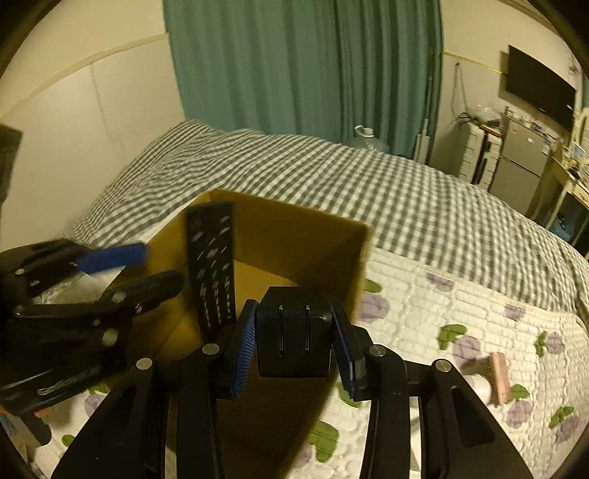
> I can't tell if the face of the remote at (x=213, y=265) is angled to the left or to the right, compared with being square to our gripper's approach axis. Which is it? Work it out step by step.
Normal (right, down, forward): (0.68, 0.38, -0.63)
Fingers: (0.00, -0.23, 0.97)
Result: to the right
